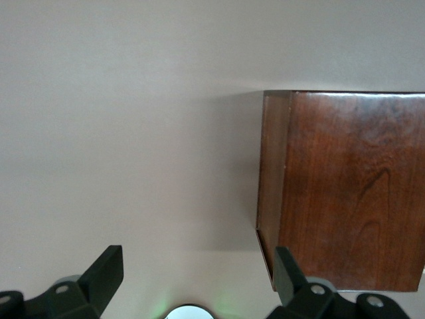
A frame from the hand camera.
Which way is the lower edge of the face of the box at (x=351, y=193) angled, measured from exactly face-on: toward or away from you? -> away
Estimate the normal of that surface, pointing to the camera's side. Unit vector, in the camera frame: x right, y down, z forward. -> x=-0.01, y=0.25, z=-0.97
